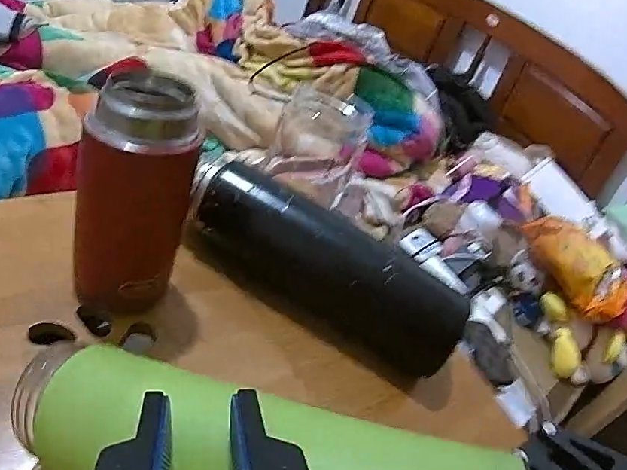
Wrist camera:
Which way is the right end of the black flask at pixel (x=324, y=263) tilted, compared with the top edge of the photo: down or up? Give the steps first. Ends: right (x=457, y=347); left (x=187, y=185)
Result: down
